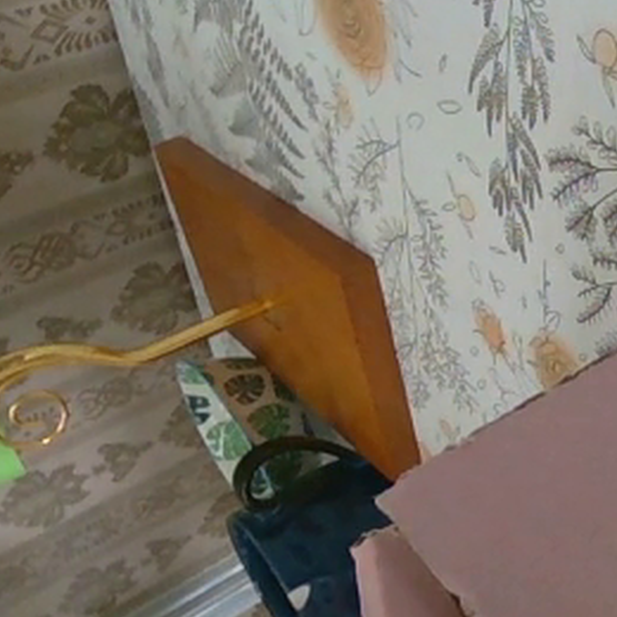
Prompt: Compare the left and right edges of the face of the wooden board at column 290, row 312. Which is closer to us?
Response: Right

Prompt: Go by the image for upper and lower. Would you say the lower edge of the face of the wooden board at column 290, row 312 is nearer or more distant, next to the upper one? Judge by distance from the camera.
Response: More distant

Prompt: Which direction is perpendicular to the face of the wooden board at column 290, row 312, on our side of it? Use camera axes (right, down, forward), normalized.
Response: [-0.86, 0.42, -0.31]

